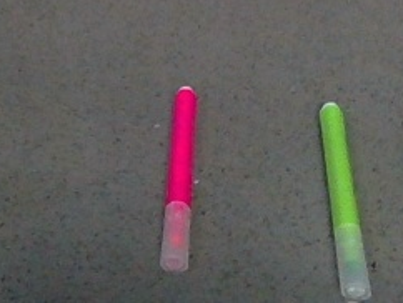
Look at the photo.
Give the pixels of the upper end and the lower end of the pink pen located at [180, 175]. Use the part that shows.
[187, 87] and [173, 271]
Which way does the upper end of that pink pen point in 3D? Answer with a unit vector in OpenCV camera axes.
[0.05, -0.79, 0.61]
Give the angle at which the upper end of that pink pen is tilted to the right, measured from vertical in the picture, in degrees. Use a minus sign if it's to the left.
4
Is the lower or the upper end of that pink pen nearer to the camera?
Lower
